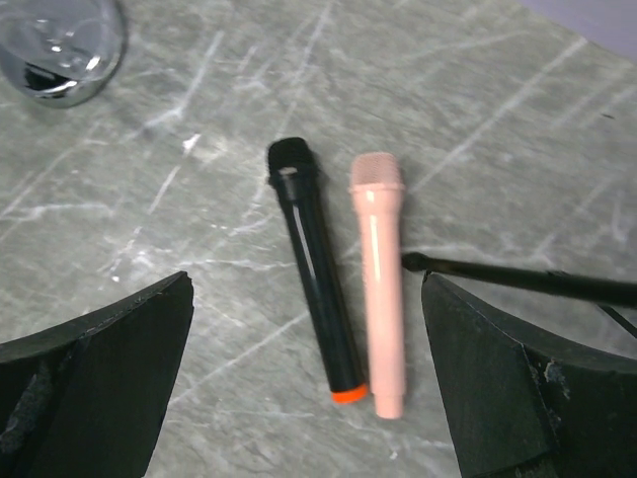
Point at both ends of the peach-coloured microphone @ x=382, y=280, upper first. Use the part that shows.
x=376, y=152 and x=388, y=418
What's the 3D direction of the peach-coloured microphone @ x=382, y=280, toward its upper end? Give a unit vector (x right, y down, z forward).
[-0.05, -1.00, -0.04]
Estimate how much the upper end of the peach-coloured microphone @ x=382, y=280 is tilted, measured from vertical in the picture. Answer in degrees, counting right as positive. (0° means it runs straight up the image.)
-3
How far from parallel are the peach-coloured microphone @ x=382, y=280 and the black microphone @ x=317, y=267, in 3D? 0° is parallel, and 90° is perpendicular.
12 deg
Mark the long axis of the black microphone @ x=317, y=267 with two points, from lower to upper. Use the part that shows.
x=352, y=402 and x=283, y=139
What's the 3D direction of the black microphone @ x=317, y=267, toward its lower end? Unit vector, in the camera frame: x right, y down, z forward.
[0.25, 0.97, 0.00]
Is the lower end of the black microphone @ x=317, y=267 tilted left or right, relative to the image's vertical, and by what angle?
15 deg right
